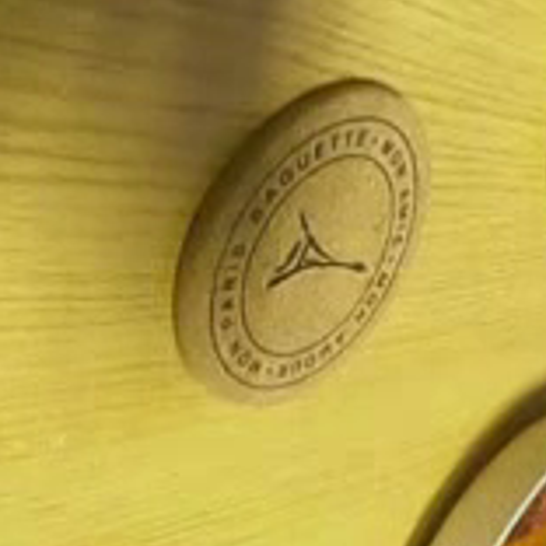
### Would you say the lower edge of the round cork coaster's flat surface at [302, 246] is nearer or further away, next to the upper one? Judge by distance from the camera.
further away

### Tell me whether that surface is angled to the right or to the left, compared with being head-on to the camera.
right

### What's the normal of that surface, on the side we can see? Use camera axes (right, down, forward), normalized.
x=0.74, y=0.39, z=-0.55

